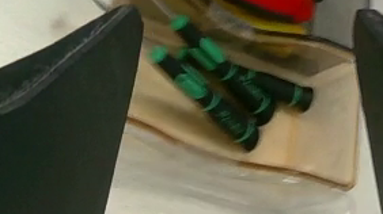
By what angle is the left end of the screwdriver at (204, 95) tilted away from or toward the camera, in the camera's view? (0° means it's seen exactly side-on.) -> toward by 33°
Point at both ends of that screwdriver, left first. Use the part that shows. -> (153, 48) and (257, 143)
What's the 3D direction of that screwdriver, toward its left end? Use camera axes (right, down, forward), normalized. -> [-0.64, -0.56, -0.53]
